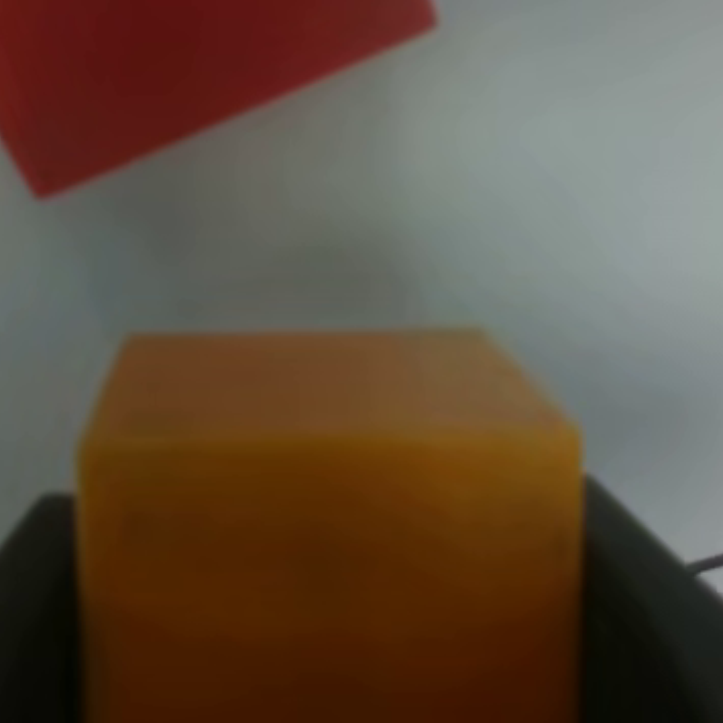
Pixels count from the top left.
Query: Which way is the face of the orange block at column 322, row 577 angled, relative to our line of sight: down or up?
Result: down
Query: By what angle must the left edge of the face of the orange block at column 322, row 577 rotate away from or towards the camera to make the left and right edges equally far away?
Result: turn it 5 deg away from the camera
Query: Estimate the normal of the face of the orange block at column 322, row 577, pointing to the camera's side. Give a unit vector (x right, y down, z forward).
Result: (0.12, 0.24, -0.96)
